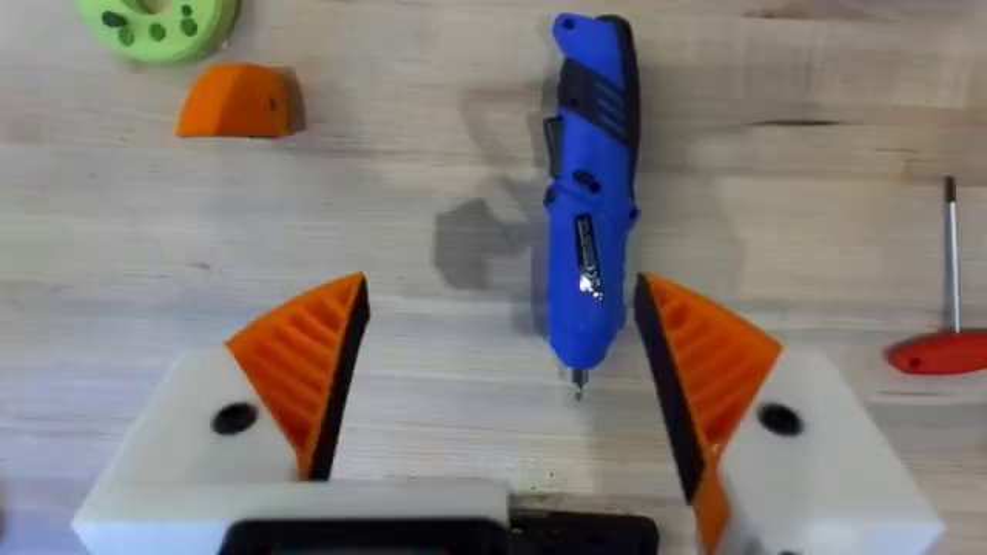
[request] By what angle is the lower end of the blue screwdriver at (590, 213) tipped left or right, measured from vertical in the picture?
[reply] Left by 4°
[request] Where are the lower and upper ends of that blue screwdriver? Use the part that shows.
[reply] (578, 398) and (604, 14)
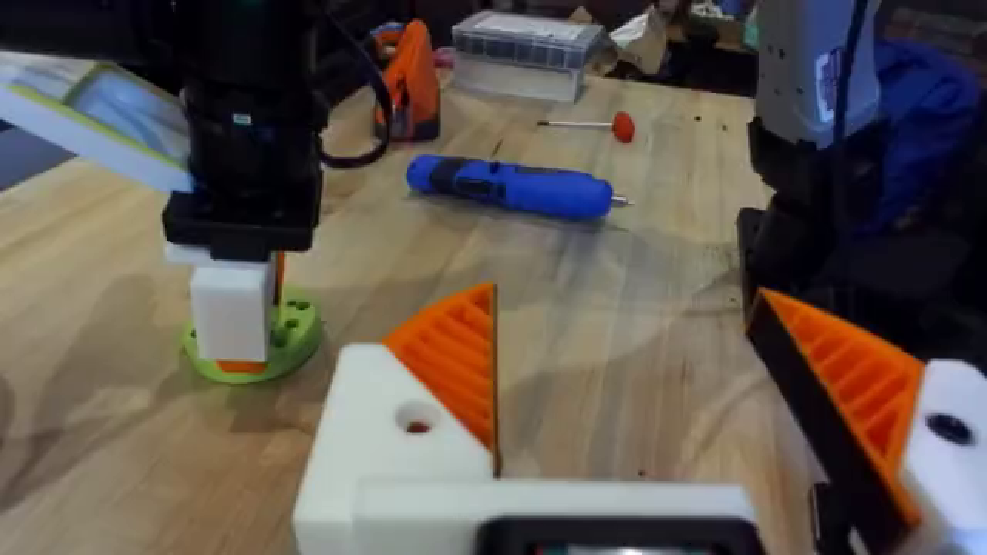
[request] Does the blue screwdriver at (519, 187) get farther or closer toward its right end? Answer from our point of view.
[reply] Closer
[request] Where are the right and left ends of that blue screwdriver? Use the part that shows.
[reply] (631, 204) and (407, 170)
